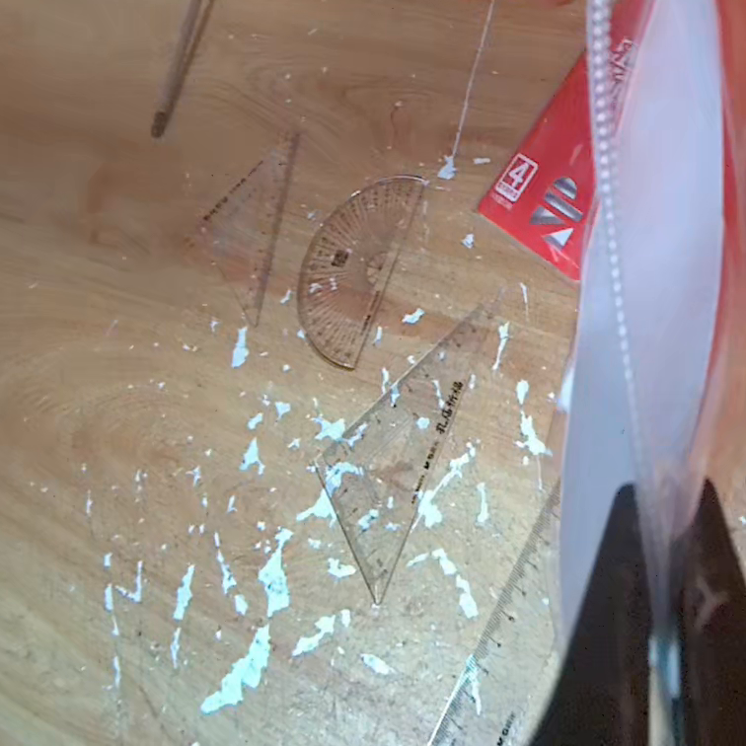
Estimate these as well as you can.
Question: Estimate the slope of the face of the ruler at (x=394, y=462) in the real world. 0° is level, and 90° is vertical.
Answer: 0°.

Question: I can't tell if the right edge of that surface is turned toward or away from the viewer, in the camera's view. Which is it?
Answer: Toward the viewer.

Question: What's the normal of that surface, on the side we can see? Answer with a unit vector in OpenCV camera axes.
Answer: (-0.56, -0.15, -0.81)

